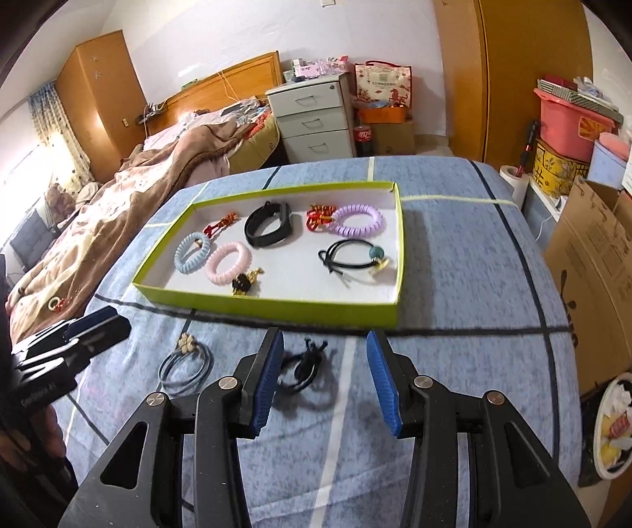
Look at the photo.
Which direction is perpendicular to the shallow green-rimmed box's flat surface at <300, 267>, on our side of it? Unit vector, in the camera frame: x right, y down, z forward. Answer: (-0.22, -0.66, -0.71)
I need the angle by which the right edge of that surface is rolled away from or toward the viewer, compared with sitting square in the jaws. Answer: 12 degrees toward.
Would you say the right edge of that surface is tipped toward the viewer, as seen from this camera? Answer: Yes.
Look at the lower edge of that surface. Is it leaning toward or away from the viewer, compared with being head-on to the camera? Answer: Toward.
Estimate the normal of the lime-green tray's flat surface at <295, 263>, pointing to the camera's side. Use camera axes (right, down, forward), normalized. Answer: (-0.22, -0.66, -0.71)
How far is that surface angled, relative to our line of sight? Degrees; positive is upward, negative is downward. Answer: 44
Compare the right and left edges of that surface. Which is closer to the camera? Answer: Right.
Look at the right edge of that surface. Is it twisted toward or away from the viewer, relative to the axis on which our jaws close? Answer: Toward.
